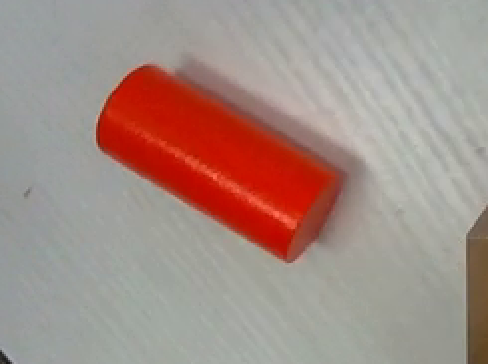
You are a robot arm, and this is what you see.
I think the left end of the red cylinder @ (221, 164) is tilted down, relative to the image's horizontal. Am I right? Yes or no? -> no
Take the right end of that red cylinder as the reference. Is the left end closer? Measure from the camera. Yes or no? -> no
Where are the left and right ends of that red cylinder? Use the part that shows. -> (108, 98) and (322, 223)
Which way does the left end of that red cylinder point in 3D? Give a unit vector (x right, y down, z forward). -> [-0.83, -0.49, 0.27]
